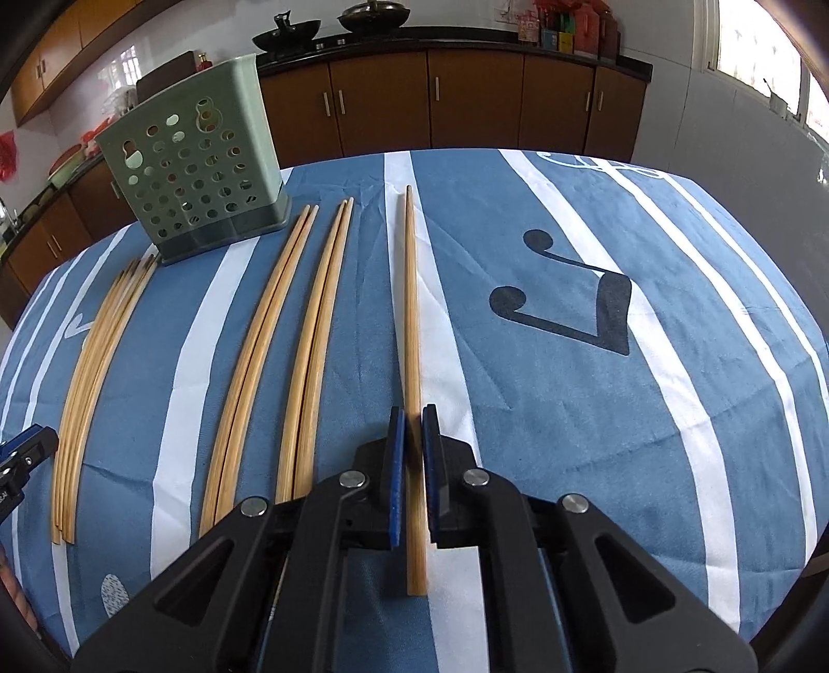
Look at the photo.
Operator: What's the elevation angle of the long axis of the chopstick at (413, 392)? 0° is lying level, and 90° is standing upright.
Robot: 0 degrees
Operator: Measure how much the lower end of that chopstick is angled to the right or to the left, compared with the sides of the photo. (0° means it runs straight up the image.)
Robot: 1 degree to the right
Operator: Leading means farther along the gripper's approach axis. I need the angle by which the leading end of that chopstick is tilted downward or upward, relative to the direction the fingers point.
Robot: 38 degrees upward
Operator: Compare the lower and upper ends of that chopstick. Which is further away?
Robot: the upper end
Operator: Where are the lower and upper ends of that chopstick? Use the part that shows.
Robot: (417, 595) and (409, 185)
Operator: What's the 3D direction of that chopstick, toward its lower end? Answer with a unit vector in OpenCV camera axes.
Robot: (0.02, 0.79, -0.61)
